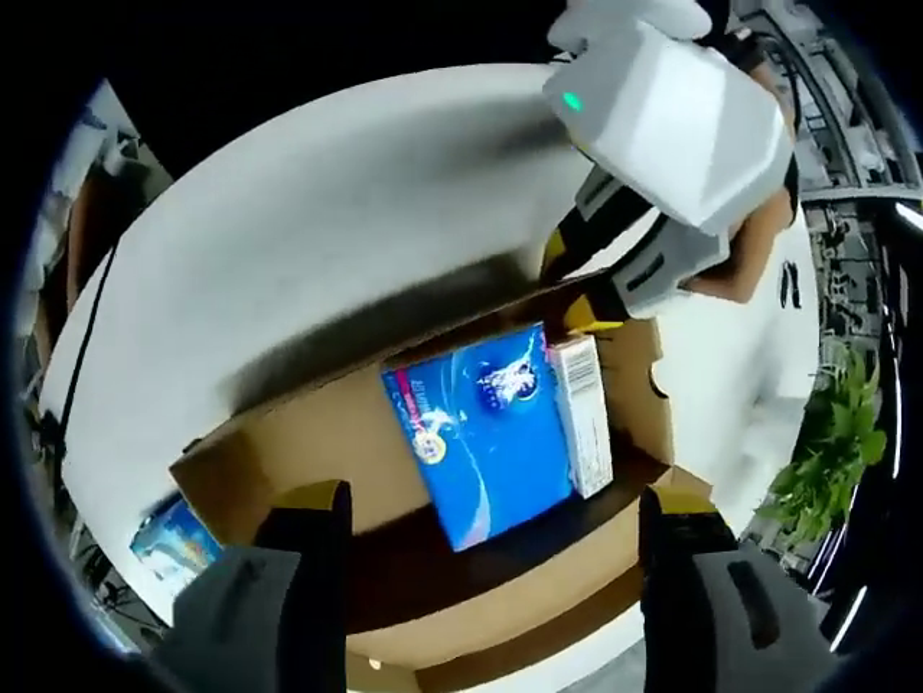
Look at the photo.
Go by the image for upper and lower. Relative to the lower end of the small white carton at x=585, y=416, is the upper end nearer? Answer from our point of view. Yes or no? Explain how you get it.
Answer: Ends: upper x=572, y=336; lower x=594, y=497
Axis, lower to upper (right, down, forward): x=-0.25, y=-0.96, z=-0.14
Result: Yes.
